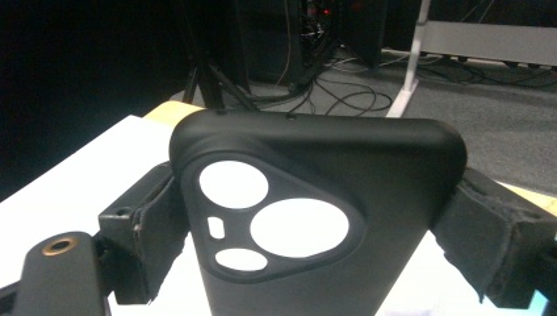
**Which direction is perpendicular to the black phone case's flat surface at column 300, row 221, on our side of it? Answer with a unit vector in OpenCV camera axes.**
[-0.01, 0.52, -0.85]

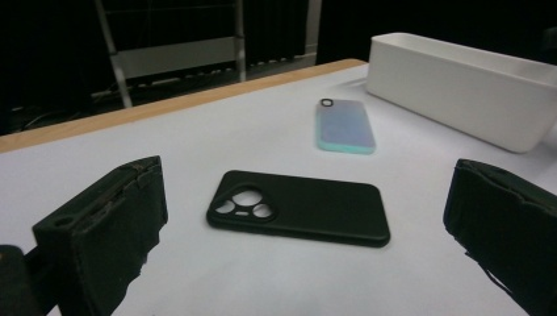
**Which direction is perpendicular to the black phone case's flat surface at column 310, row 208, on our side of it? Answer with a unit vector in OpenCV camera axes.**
[0.04, -0.81, -0.58]

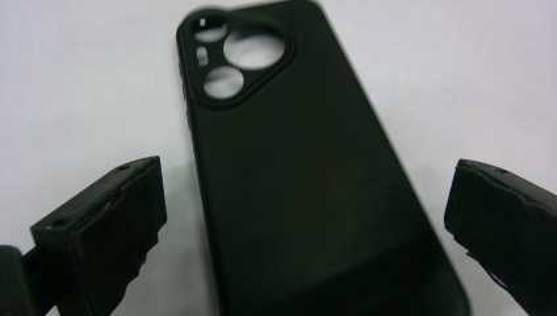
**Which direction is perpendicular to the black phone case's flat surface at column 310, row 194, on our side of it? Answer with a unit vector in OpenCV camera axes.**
[0.00, -0.37, -0.93]

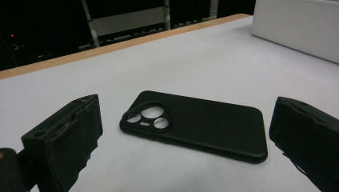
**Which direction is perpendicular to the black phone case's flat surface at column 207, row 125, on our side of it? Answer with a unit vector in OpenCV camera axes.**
[-0.04, -0.77, -0.64]

